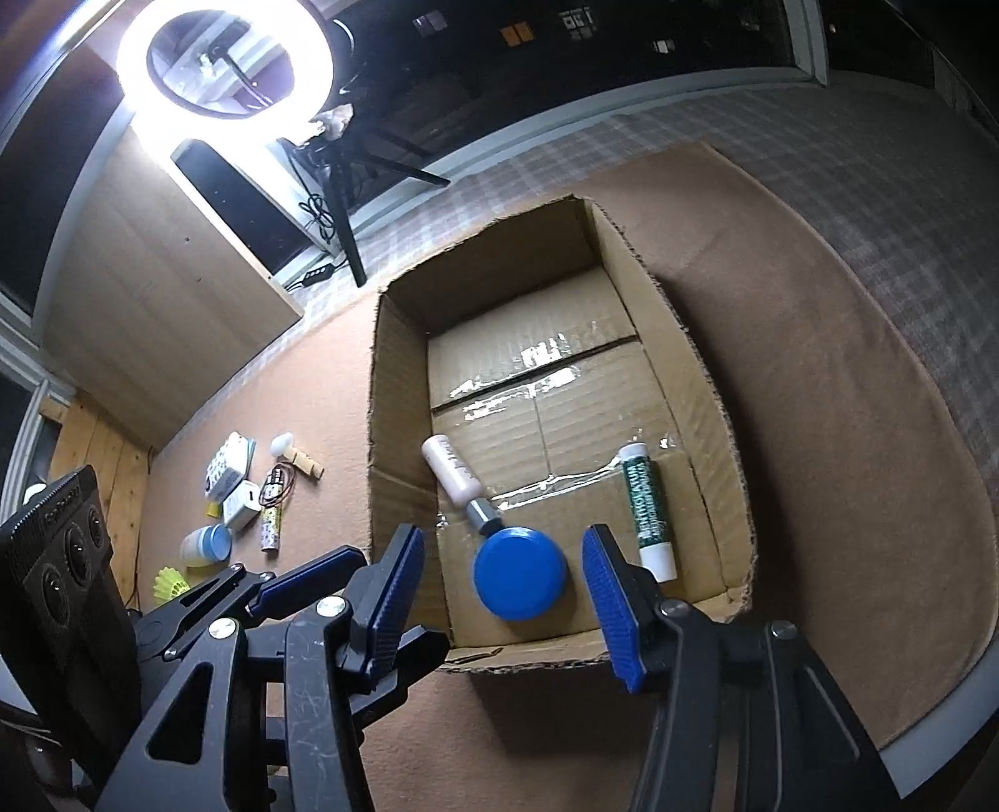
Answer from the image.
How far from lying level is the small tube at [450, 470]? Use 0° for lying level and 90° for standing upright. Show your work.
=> Ends: upper [428, 438]; lower [472, 501]
Axis, lower to upper (right, down, forward): [-0.54, -0.57, 0.62]
Up: [-0.42, -0.44, -0.80]
Result: 1 deg
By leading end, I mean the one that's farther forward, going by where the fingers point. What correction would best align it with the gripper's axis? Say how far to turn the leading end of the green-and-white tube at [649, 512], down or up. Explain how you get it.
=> Ends: upper [632, 443]; lower [663, 582]
Axis, lower to upper (right, down, forward): [-0.11, -0.86, 0.50]
Fingers: [0.00, -0.19, 0.98]
Result: turn it down by 49 deg
